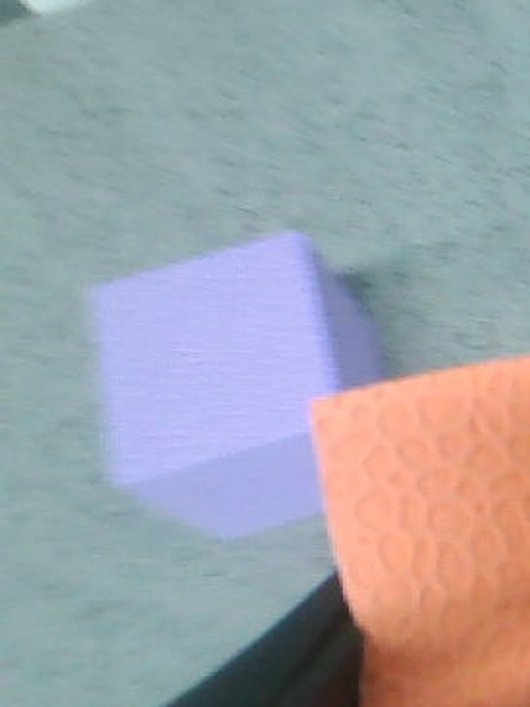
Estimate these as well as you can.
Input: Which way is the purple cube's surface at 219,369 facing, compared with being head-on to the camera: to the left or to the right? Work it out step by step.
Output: Normal (right, down, forward): (-0.41, -0.39, -0.82)
Result: Left.
